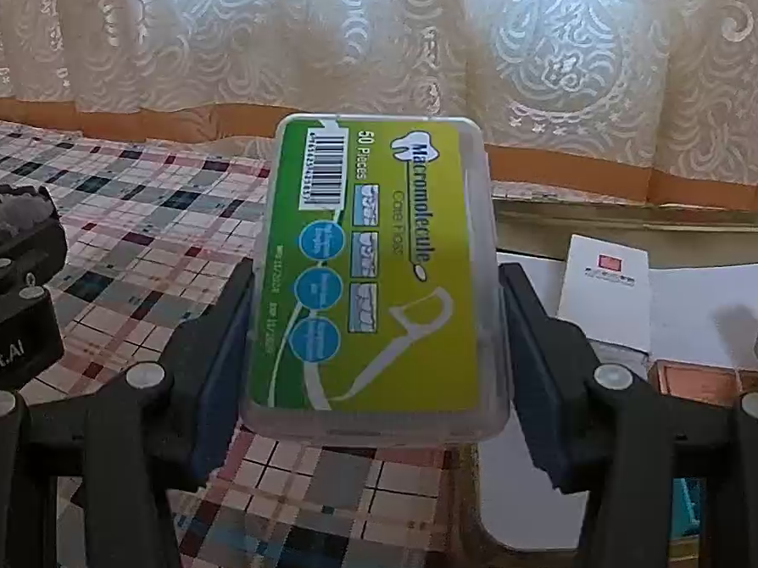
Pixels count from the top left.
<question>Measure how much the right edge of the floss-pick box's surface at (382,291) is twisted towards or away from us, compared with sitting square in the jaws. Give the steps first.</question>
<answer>Normal (right, down, forward): (-0.01, -0.40, -0.92)
Line between the fingertips: (1.00, 0.00, 0.01)
Result: towards by 1°</answer>
